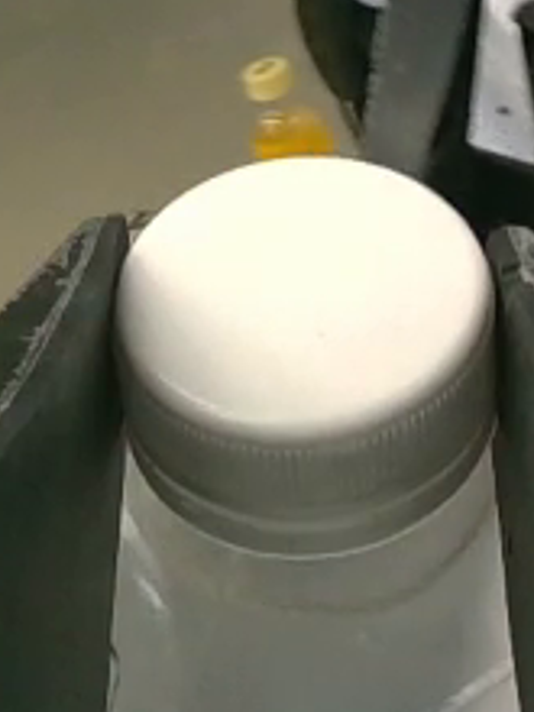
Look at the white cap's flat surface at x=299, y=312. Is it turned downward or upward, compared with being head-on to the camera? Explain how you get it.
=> Normal (right, down, forward): (-0.04, -0.61, -0.79)
Result: upward
